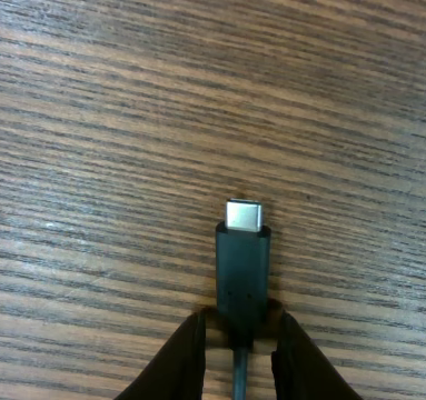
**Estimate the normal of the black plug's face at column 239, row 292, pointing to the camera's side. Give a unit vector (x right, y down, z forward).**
[-0.14, 0.41, -0.90]

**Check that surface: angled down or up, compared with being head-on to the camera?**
Down

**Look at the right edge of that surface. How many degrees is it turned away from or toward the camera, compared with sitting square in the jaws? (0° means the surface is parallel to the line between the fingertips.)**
3 deg toward

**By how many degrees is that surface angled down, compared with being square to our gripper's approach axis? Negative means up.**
0

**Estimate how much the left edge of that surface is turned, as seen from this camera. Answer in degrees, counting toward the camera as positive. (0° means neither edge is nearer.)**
-5

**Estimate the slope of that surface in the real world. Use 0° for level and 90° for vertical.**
5 deg

